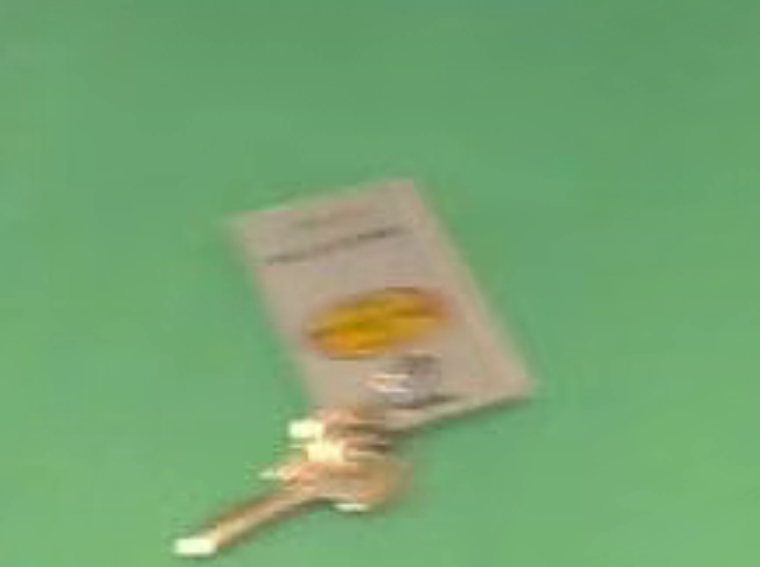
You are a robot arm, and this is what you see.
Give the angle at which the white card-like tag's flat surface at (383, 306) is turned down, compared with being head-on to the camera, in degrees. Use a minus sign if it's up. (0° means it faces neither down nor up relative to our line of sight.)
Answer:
-43
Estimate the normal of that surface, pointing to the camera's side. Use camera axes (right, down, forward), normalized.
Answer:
[0.02, -0.69, -0.72]
